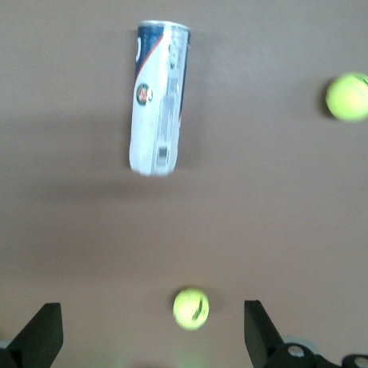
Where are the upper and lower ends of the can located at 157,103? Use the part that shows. 161,20 and 154,176
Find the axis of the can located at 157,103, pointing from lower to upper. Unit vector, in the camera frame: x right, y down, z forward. (0.08, -0.95, -0.30)
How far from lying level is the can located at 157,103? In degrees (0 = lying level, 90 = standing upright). 0 degrees
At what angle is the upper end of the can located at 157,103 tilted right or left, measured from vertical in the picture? 3 degrees right
